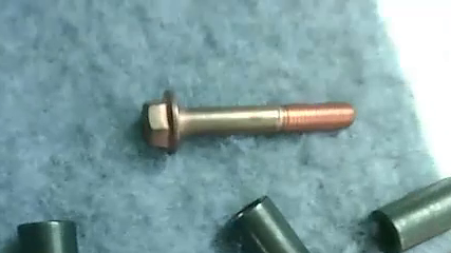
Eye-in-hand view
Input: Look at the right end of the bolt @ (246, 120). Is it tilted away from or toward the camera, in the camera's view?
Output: away from the camera
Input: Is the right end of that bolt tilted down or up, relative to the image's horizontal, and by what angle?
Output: up by 2°
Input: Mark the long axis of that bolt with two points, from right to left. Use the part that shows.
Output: (355, 117) and (142, 123)
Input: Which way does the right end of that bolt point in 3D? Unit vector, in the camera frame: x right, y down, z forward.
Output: x=0.94, y=-0.02, z=0.35
